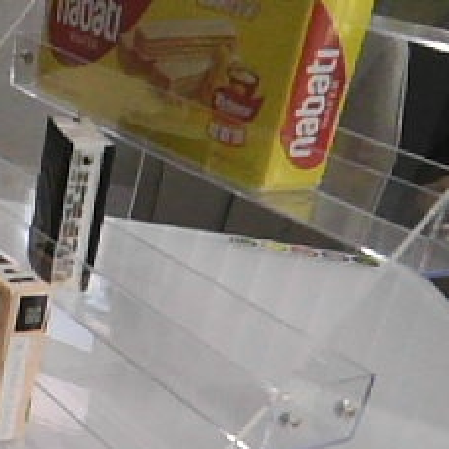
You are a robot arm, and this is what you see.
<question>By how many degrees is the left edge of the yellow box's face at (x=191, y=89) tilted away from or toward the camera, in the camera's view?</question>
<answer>48 degrees away from the camera</answer>
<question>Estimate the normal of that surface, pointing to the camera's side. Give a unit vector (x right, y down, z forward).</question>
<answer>[-0.72, 0.06, -0.69]</answer>
